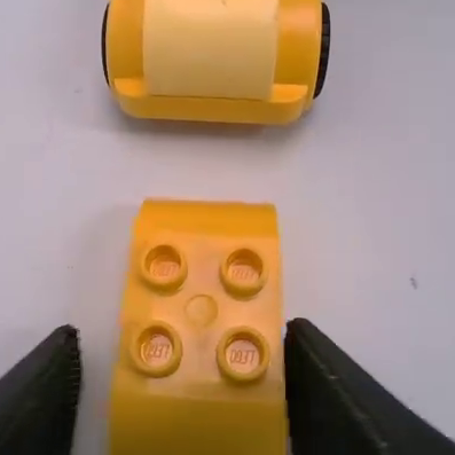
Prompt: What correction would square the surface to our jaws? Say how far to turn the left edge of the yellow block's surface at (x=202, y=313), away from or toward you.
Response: Turn it 4 degrees toward me

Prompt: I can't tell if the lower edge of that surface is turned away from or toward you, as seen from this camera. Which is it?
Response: Toward

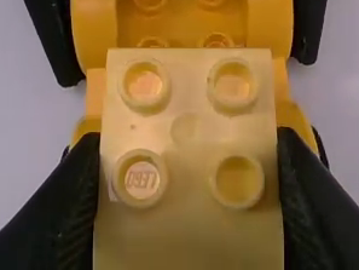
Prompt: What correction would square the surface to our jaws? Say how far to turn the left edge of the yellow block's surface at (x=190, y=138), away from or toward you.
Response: 0 degrees

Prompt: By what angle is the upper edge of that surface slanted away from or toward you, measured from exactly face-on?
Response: 5 degrees away

